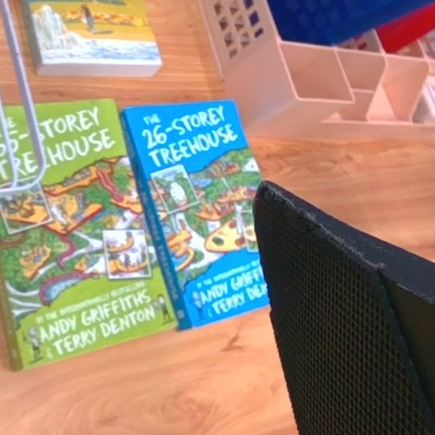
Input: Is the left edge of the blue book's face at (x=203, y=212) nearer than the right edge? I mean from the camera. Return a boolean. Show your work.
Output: Normal (right, down, forward): x=0.59, y=-0.29, z=-0.76
Result: true
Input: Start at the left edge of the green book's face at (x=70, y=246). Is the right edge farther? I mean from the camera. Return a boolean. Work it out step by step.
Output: Normal (right, down, forward): x=0.59, y=-0.28, z=-0.76
Result: true
